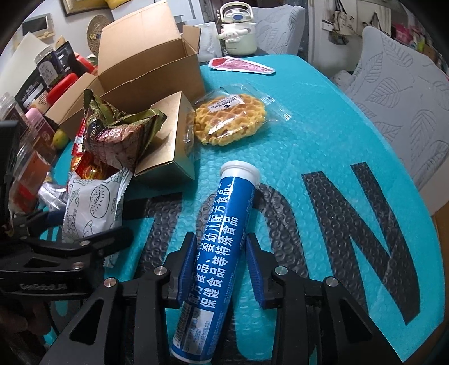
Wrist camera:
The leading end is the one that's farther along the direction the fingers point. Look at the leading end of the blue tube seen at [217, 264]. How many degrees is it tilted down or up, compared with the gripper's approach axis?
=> Up by 43 deg.
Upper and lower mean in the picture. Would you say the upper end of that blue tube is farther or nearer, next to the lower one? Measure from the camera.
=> Farther.
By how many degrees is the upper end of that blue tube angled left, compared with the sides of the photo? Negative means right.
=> -15
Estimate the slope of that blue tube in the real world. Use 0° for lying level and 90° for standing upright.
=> 4 deg.
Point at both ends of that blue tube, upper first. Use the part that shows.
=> [243, 161] and [188, 362]
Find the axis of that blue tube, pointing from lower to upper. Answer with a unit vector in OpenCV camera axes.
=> x=0.23, y=-0.79, z=0.56
